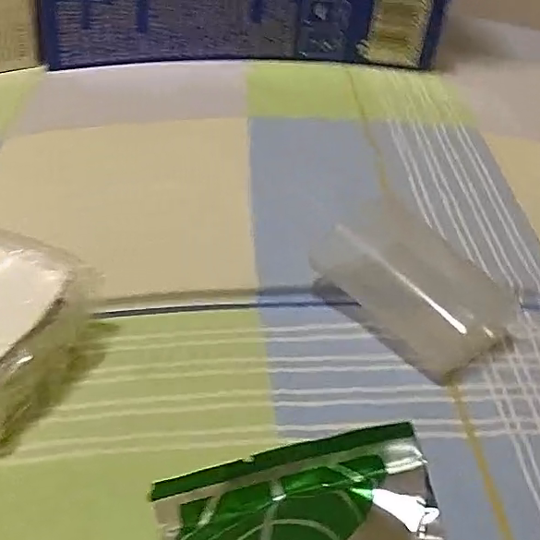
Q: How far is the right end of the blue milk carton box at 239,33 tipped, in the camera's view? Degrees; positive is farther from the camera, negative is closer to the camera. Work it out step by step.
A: Ends: right 441,50; left 38,46
Axis, left to right (right, down, forward): x=1.00, y=0.01, z=0.10
Result: 3
